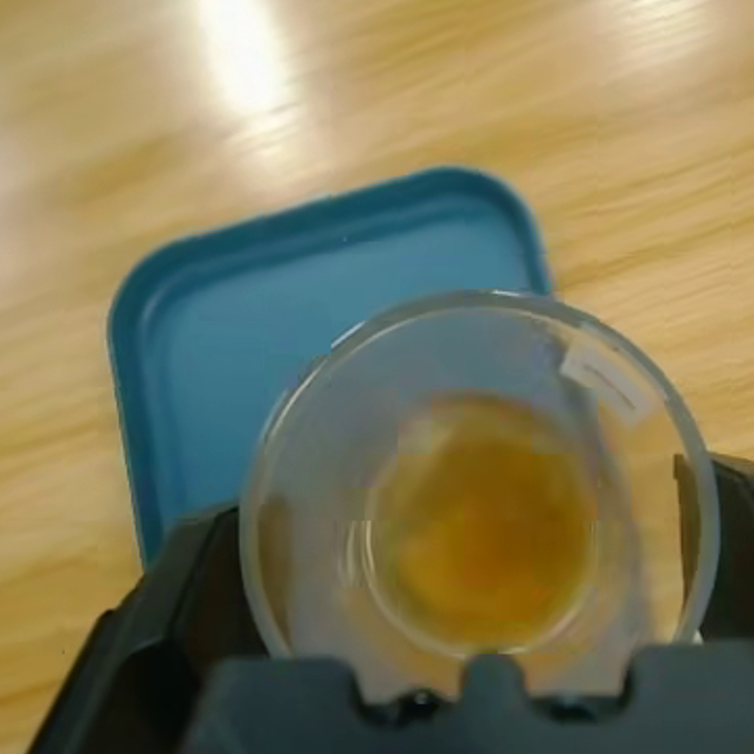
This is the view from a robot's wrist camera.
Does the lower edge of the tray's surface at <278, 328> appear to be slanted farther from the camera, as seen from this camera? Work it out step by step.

Normal (right, down, forward): [-0.29, -0.32, -0.90]
Result: No

